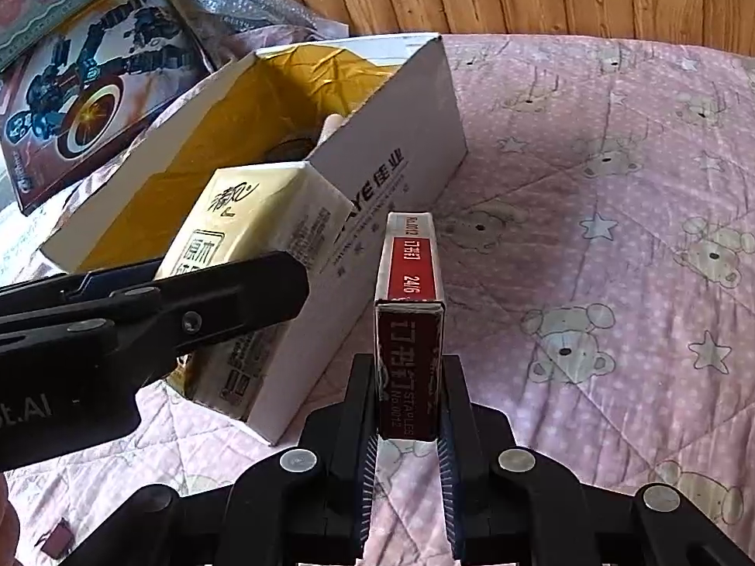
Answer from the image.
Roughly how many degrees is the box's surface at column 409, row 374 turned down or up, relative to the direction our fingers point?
8° down
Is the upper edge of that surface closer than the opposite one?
yes
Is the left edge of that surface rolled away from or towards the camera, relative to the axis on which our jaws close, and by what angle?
0°
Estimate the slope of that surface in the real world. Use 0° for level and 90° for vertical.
68°
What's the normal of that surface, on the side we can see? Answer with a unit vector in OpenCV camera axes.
x=-0.05, y=0.46, z=-0.89
